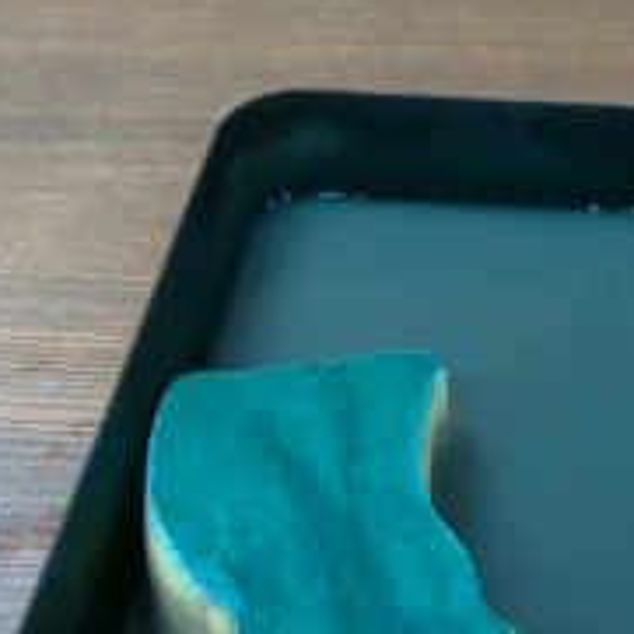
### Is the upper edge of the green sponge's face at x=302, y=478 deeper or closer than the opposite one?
deeper

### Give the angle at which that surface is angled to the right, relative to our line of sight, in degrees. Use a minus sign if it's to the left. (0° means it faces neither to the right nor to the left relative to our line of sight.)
-1

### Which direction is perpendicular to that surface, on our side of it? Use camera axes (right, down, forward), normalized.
x=0.00, y=-0.68, z=-0.73

